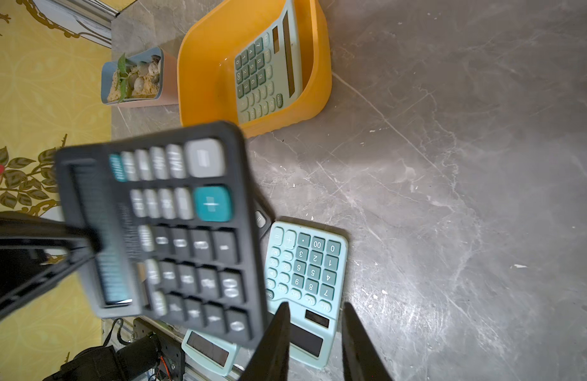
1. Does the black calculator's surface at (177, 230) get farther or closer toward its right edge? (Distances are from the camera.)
Closer.
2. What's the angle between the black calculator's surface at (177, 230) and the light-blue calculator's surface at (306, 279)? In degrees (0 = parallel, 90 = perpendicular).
19 degrees.
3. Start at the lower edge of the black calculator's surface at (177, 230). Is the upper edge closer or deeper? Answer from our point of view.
Closer.
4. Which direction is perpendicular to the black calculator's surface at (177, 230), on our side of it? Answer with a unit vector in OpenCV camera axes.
x=-0.40, y=0.15, z=-0.90
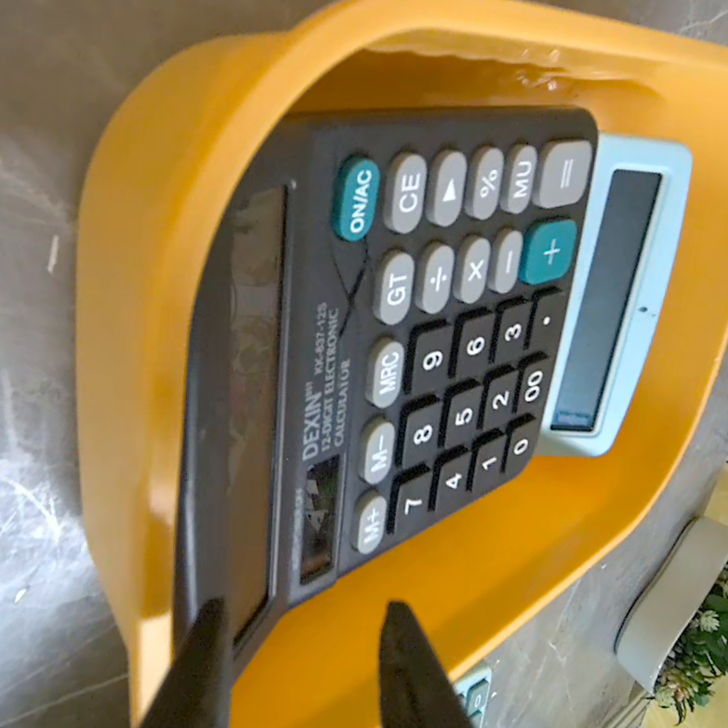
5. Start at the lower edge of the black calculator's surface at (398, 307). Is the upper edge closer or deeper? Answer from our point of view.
Closer.
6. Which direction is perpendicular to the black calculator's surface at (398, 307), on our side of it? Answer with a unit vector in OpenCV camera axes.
x=0.66, y=0.41, z=-0.63
